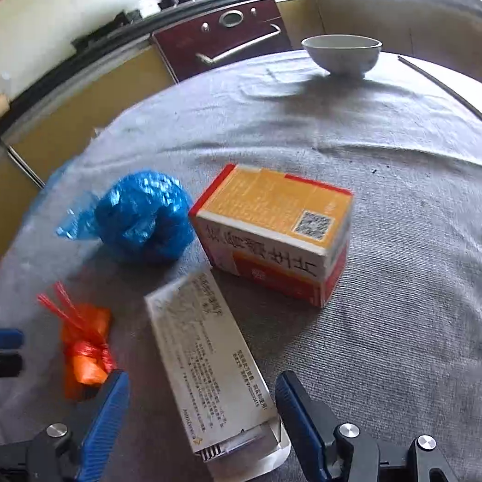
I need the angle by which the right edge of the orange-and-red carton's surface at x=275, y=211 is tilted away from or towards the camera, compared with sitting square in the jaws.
22° towards the camera
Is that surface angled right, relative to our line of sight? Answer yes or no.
no
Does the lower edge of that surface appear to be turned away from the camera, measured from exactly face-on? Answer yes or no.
no
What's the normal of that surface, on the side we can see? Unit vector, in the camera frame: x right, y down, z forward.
(-0.26, -0.61, -0.75)
